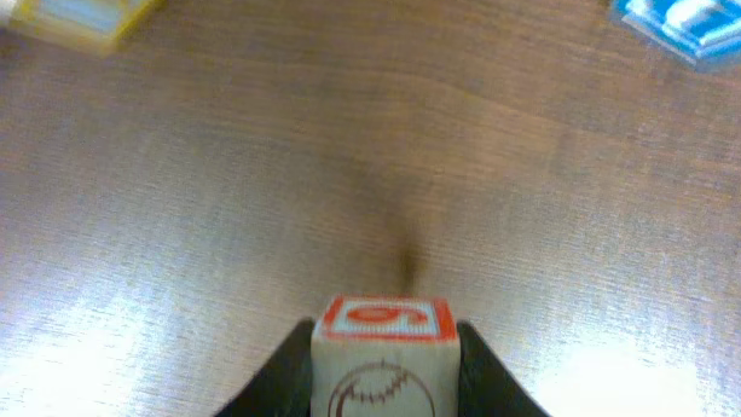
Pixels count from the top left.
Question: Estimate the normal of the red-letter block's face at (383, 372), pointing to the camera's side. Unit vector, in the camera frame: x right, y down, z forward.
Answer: (0.01, -0.02, -1.00)

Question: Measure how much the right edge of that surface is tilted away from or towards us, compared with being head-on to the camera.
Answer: 3 degrees away

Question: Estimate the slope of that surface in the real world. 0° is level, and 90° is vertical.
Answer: 12 degrees

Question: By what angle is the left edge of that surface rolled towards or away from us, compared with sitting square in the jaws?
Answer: 3 degrees towards

